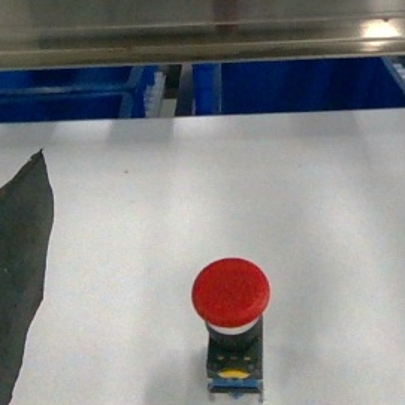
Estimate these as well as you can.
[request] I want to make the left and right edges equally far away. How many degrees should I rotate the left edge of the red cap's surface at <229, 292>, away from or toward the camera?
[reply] Turn it 1° toward the camera.
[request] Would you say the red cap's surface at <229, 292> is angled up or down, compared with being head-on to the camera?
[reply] Up.
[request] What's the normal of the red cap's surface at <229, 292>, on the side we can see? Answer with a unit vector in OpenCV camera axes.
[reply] [-0.04, -0.70, -0.71]
